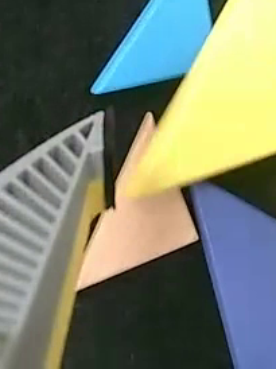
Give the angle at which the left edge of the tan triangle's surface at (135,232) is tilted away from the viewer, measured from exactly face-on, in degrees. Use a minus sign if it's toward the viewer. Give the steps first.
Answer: Normal (right, down, forward): [0.13, 0.17, -0.98]
Result: -7
